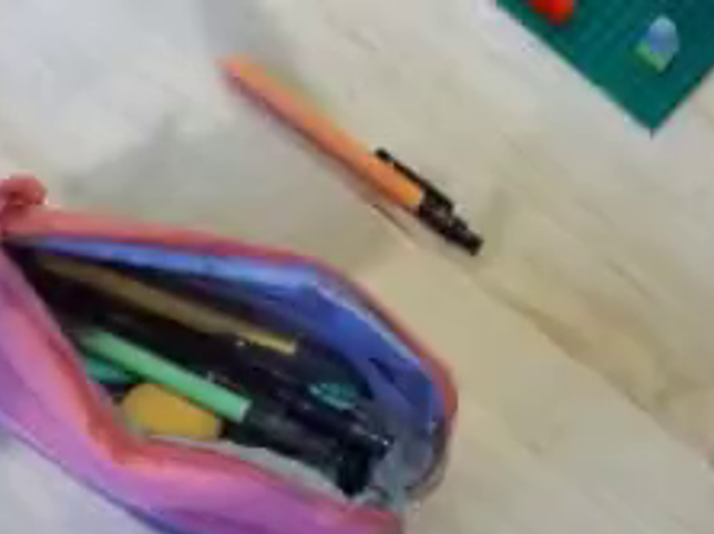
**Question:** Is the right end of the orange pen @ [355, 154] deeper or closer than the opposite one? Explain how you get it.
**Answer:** Ends: right [483, 243]; left [223, 61]
Axis, left to right (right, down, forward): [0.81, 0.56, -0.18]
Result: closer

